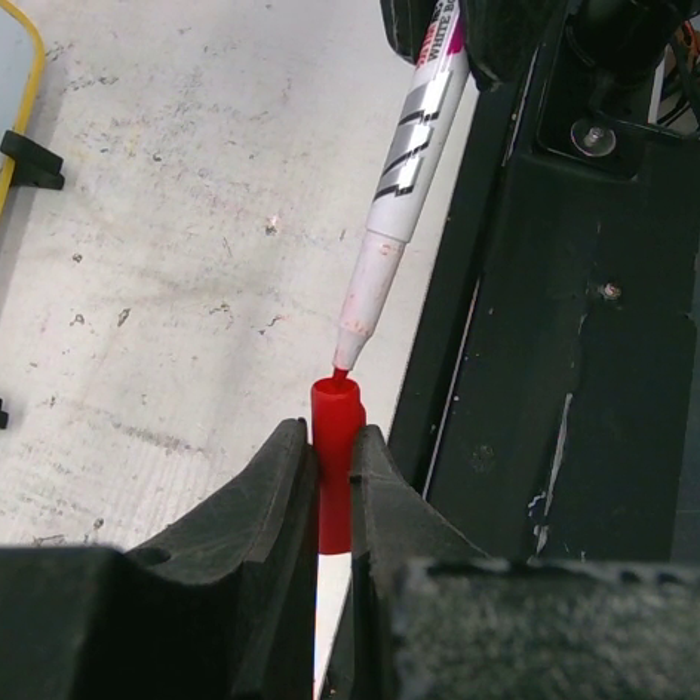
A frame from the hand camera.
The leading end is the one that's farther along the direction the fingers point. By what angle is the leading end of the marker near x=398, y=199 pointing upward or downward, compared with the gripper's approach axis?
Upward by 55°

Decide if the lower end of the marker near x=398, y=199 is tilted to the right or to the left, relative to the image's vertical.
To the left

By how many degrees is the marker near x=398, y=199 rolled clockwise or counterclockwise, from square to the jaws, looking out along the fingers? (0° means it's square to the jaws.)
Clockwise by 22°

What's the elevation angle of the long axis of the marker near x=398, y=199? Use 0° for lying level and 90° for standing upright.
34°

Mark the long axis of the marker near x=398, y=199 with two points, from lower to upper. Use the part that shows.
x=341, y=370 and x=464, y=3

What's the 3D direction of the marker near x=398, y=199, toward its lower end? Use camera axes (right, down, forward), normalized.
(-0.31, 0.92, 0.24)

